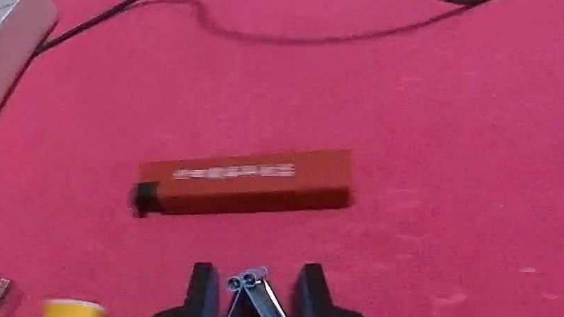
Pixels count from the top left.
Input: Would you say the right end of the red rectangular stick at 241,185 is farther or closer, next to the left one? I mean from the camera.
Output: closer
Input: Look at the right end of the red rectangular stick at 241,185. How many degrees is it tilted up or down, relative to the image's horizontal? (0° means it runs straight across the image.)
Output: 3° up
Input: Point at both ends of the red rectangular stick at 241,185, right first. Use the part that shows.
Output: 353,179 and 130,190
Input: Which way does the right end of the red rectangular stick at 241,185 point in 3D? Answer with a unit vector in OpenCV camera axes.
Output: x=0.99, y=-0.06, z=-0.10
